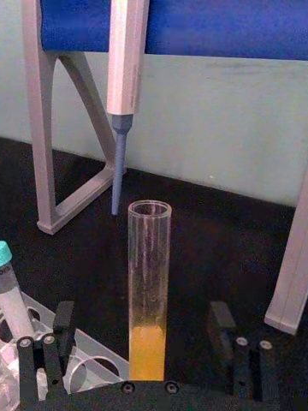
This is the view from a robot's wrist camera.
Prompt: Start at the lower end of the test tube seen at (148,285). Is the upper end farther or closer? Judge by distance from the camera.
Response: closer

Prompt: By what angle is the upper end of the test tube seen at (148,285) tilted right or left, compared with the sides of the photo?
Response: 1 degree right

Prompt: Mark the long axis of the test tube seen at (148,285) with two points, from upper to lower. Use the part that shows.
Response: (149,200) and (146,380)

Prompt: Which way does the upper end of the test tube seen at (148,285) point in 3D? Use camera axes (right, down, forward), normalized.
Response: [0.02, -0.92, -0.39]

